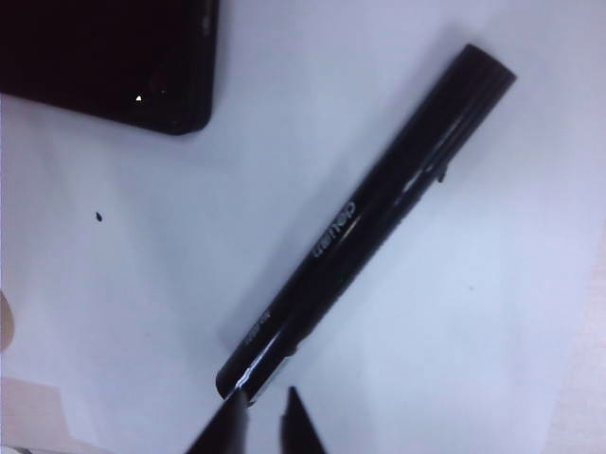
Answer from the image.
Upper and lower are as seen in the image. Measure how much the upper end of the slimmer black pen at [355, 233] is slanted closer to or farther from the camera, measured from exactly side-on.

closer by 27°

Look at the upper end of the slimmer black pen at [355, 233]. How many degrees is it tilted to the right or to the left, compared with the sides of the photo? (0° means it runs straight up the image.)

right by 38°

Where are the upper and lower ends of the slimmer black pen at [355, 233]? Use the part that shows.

[493, 59] and [225, 399]

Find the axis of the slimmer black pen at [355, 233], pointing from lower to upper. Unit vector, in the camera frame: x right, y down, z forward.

(0.53, -0.74, -0.42)

